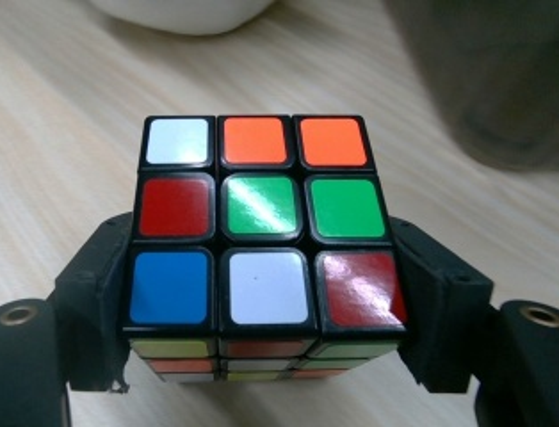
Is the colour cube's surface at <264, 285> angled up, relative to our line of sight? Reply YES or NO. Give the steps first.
Normal (right, down, forward): (0.14, -0.49, -0.86)
Result: YES

